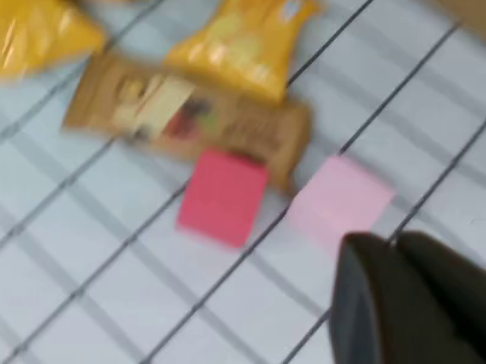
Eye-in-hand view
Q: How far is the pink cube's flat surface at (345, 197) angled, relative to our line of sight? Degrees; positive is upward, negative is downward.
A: 21
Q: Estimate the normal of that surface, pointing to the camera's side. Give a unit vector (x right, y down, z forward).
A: (0.17, -0.35, -0.92)
